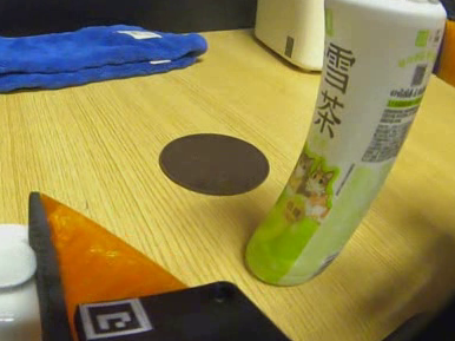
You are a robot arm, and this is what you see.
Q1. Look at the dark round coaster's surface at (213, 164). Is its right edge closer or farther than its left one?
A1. farther

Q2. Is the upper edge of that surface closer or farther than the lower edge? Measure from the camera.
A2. farther

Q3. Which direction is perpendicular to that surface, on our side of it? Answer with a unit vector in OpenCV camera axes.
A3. [0.16, -0.78, -0.60]

